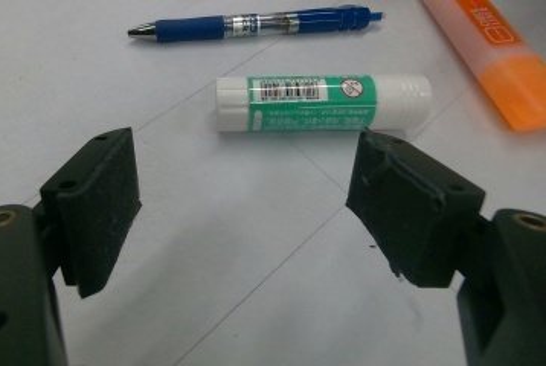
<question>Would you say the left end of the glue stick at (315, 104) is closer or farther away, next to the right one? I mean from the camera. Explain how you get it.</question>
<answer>Ends: left (216, 106); right (431, 101)
Axis, right to left (right, down, forward): [-0.99, 0.03, -0.17]
Result: Closer.</answer>
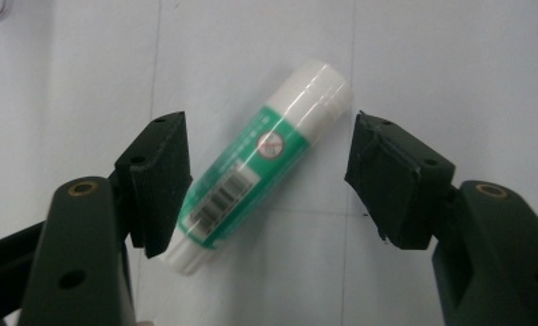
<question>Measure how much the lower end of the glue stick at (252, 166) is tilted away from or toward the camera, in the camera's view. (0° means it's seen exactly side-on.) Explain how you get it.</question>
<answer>Ends: lower (168, 264); upper (335, 68)
Axis, upper to lower (right, down, forward): [-0.65, 0.76, 0.01]
Result: 4 deg away from the camera.</answer>
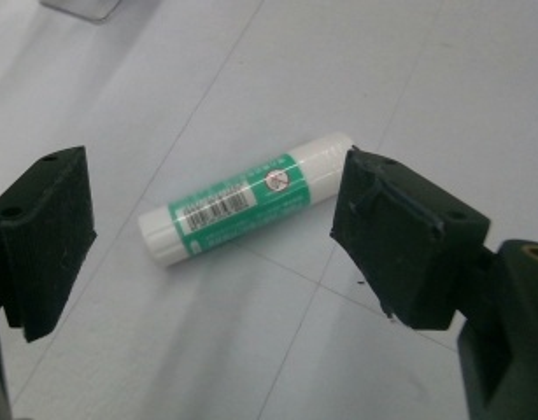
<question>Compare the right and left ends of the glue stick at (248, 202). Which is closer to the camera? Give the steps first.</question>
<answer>Ends: right (357, 153); left (146, 246)
Axis, left to right (right, down, forward): [0.90, -0.40, 0.18]
Result: The left end.</answer>
